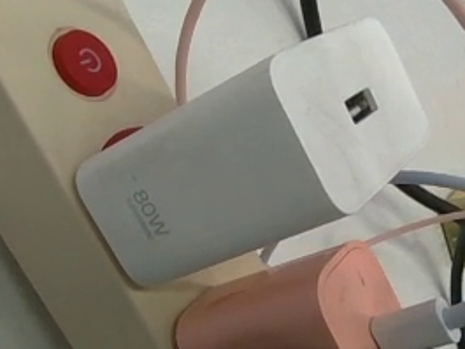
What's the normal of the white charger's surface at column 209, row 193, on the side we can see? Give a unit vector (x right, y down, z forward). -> [-0.55, 0.35, -0.76]
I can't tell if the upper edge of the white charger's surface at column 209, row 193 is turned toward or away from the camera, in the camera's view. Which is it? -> Toward the camera.
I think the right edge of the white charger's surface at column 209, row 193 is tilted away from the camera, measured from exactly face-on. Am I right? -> No.
